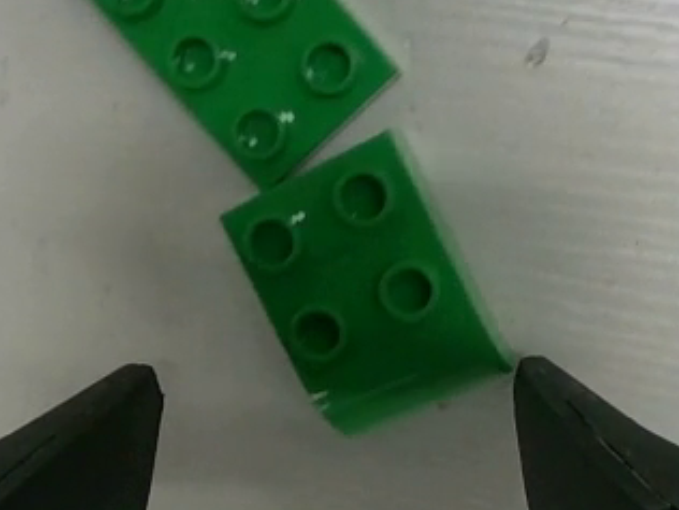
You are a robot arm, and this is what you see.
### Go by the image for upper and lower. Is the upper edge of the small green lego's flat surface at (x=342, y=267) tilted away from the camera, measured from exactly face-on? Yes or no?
No

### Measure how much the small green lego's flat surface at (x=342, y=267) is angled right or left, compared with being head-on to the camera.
11° left

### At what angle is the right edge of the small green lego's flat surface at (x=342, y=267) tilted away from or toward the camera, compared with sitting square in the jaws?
9° toward the camera

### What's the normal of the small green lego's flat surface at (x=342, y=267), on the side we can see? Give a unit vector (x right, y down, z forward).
(-0.19, 0.20, -0.96)

